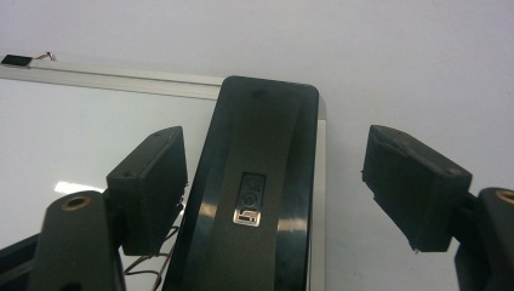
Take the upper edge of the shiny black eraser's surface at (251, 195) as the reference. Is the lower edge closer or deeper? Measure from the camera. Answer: Closer
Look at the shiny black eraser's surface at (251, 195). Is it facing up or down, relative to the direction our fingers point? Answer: Up
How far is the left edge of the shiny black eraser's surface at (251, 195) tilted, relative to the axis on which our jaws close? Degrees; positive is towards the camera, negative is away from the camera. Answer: 1
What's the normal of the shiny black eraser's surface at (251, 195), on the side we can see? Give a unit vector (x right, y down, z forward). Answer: (0.02, -0.46, -0.89)
